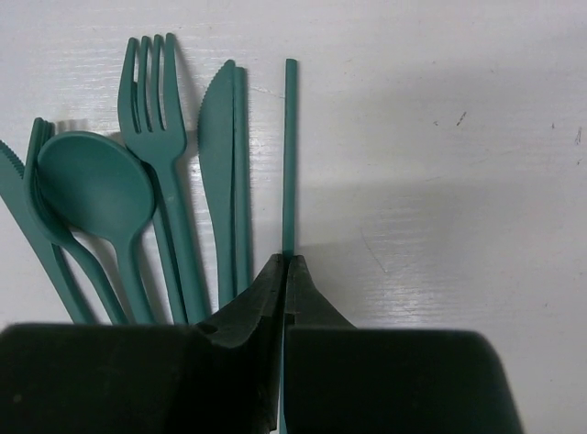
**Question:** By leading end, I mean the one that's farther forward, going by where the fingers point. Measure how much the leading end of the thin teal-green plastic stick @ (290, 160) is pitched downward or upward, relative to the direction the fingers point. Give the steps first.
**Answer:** Ends: upper (292, 59); lower (288, 254)
Axis, lower to upper (right, down, forward): x=0.02, y=-0.98, z=-0.19
Fingers: x=0.02, y=-0.76, z=0.65
Result: 51 degrees up

